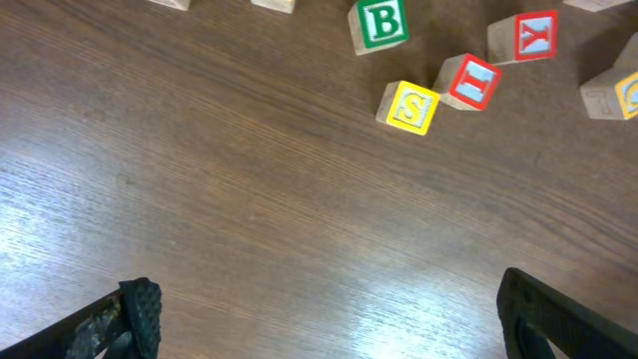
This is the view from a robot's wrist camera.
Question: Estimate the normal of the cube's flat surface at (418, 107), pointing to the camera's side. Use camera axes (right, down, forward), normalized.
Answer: [0.07, 0.20, -0.98]

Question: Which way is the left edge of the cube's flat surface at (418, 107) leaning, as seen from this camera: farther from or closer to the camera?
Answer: closer

